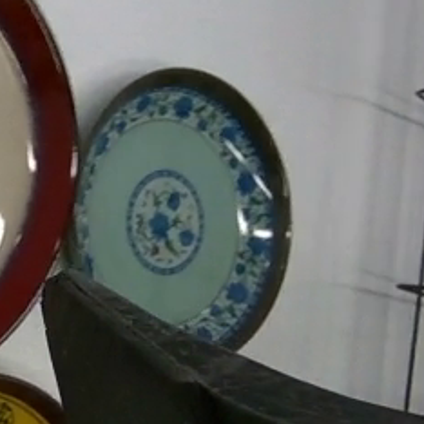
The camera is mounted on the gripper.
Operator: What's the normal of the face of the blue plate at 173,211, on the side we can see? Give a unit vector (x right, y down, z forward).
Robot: x=0.76, y=-0.01, z=-0.65
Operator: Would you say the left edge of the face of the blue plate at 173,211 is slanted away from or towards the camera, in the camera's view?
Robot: towards the camera
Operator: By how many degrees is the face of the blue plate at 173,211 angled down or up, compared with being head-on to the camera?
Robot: up by 1 deg
